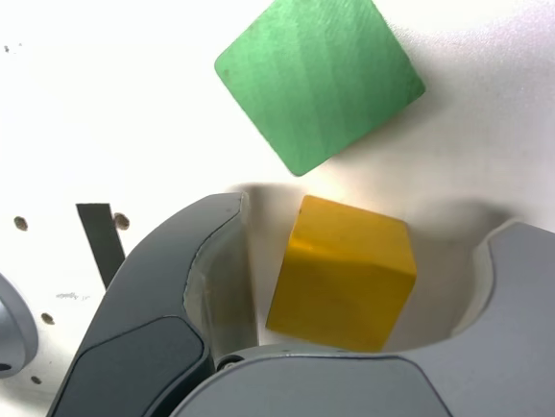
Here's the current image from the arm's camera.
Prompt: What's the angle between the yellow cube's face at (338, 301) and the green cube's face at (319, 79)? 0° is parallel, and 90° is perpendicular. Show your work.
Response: Normal (right, down, forward): (-0.18, 0.32, -0.93)
Other normal: (-0.18, 0.41, -0.89)
Result: 6 deg

